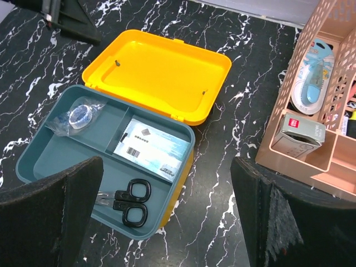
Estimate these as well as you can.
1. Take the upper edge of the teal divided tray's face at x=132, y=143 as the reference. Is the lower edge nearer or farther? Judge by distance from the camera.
Nearer.
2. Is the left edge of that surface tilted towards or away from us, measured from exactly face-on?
Away from us.
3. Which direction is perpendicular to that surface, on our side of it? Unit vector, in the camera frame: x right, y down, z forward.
x=-0.13, y=-0.36, z=-0.93
